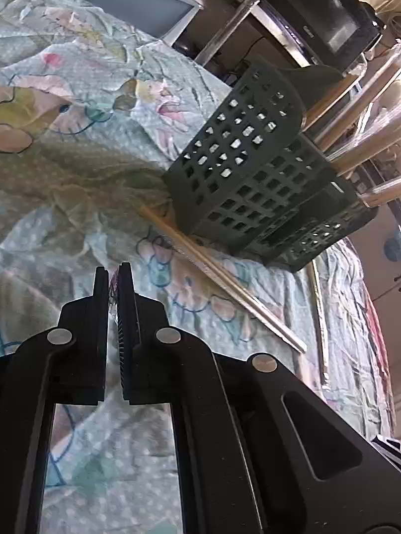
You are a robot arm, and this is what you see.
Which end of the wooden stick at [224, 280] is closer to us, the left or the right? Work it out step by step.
Ends: right [305, 352]; left [140, 208]
Axis, left to right (right, down, forward): [0.69, 0.59, 0.41]
Result: Left

